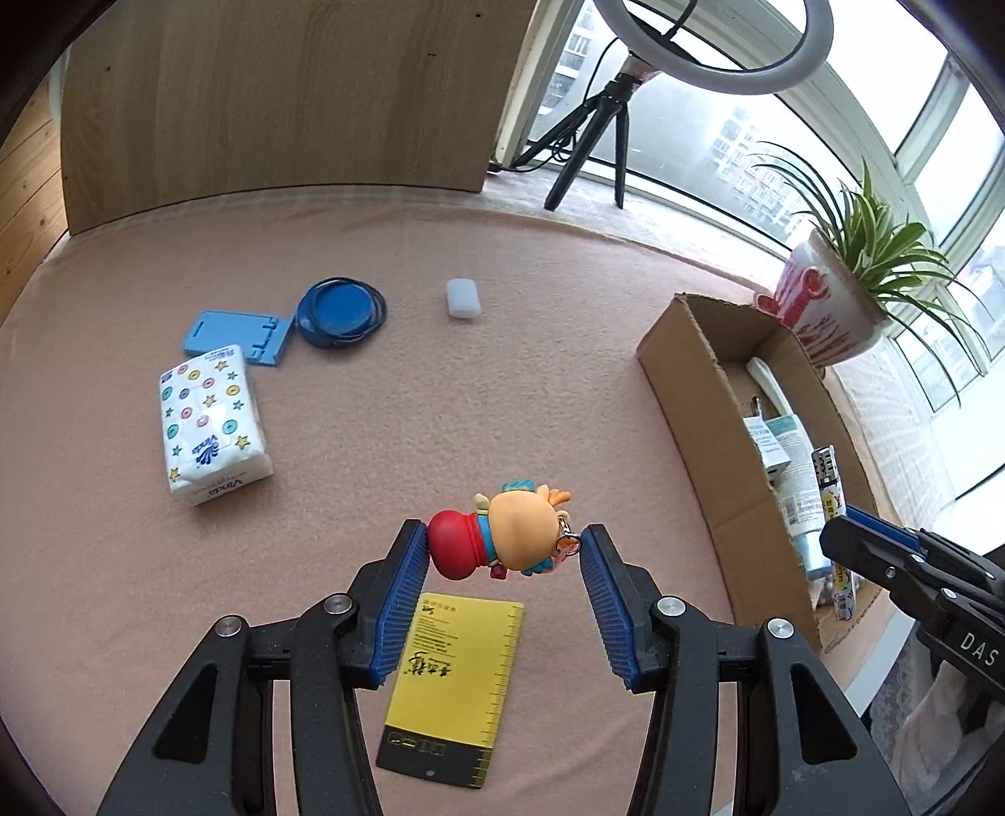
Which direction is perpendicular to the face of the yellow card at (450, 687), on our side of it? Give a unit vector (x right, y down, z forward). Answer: [0.25, -0.55, -0.80]
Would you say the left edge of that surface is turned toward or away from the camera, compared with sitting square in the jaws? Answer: toward
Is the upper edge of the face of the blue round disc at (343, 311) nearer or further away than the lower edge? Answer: further away
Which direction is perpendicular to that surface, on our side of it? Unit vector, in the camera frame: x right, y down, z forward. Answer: [0.38, -0.51, -0.77]
